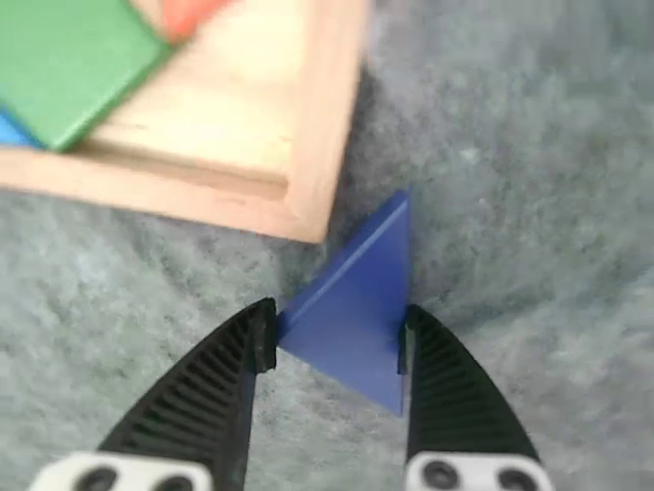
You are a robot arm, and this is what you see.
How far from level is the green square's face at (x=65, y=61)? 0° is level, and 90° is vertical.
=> 4 degrees
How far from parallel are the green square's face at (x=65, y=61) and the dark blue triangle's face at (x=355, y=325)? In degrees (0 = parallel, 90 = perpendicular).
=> 7 degrees
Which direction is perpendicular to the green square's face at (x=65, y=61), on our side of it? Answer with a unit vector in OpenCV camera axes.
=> x=-0.05, y=0.40, z=-0.92
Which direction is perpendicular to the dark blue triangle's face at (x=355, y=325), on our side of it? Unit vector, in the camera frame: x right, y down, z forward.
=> x=0.03, y=0.49, z=-0.87
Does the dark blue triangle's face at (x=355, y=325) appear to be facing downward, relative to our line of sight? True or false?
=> True
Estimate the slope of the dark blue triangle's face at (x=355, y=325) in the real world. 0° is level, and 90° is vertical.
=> 5 degrees
